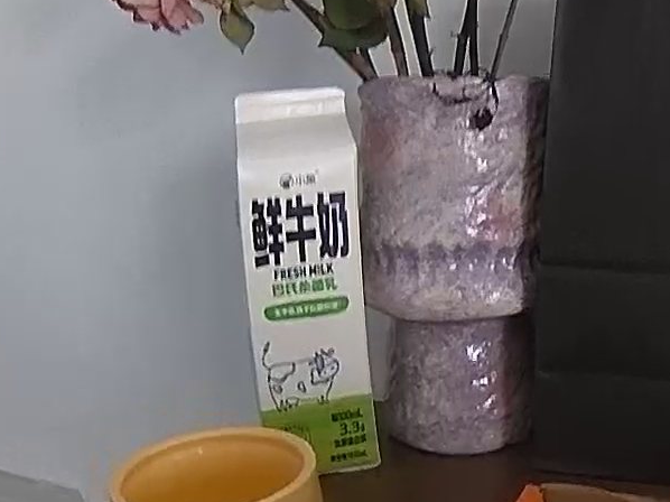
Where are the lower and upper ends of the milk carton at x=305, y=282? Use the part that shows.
x=326, y=474 and x=298, y=89

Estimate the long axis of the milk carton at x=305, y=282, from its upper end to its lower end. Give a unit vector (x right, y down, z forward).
[0.07, 0.99, 0.12]

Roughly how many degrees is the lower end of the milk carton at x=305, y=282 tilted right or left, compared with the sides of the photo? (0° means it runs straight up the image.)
4 deg right.

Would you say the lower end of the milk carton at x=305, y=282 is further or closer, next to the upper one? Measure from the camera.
Further.

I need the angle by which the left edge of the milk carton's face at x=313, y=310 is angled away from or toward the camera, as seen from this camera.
8 deg toward.

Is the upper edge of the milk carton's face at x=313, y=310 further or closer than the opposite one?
Closer.

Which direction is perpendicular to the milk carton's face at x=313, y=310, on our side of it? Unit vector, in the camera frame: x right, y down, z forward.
[0.15, 0.13, -0.98]

